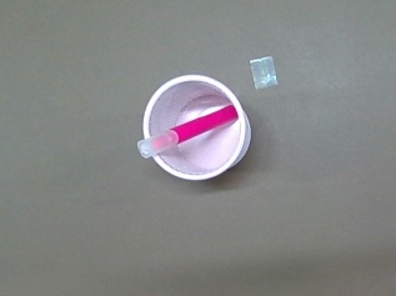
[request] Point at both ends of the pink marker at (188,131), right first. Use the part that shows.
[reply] (236,111) and (139,151)
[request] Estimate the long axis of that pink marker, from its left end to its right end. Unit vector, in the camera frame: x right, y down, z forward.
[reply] [0.65, -0.31, 0.69]
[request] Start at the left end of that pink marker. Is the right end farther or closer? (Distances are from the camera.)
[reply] farther
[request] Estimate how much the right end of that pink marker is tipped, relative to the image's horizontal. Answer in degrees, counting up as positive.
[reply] 23
